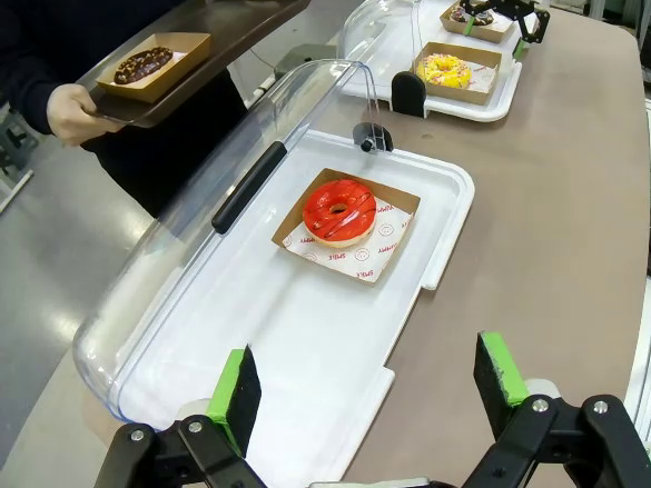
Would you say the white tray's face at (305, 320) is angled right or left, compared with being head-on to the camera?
Left.
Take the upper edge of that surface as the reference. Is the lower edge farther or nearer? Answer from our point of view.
Nearer.
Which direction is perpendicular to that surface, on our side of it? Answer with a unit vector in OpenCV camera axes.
(-0.21, -0.51, -0.83)
